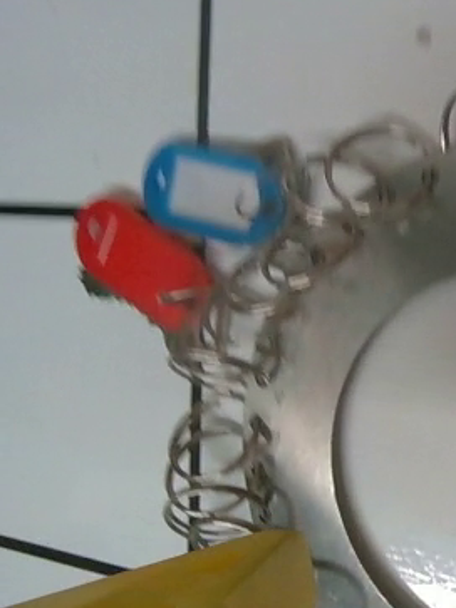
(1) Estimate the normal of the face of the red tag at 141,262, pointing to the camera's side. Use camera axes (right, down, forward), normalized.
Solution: [-0.70, 0.03, -0.72]
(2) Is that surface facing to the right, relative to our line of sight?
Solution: No
